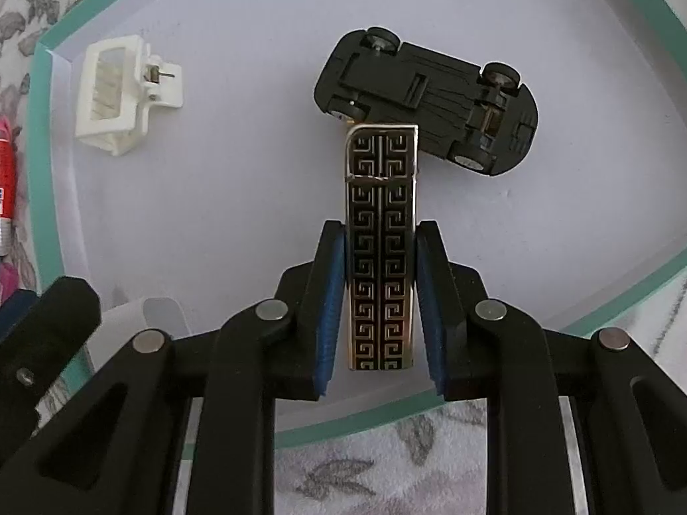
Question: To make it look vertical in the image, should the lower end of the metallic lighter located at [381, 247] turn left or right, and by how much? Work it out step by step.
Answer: Ends: lower [380, 369]; upper [382, 124]
Result: Turn it right by 1°.

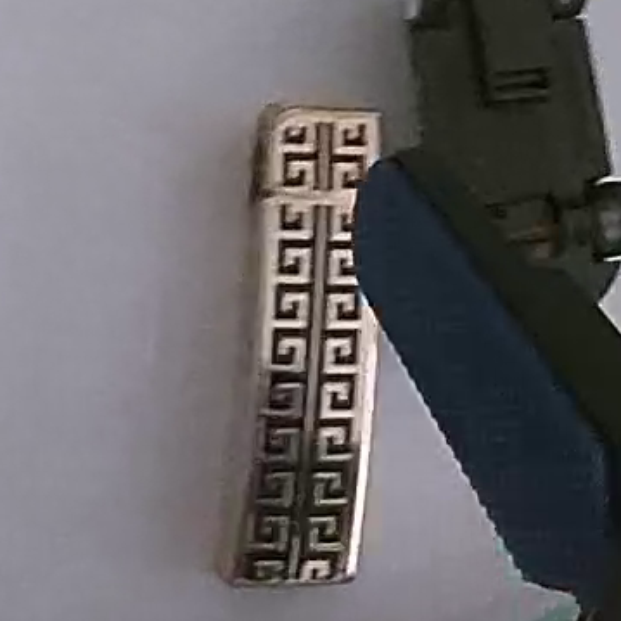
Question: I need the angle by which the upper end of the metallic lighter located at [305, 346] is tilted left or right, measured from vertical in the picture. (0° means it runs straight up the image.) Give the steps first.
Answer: Ends: upper [296, 105]; lower [300, 585]
Result: 0°.

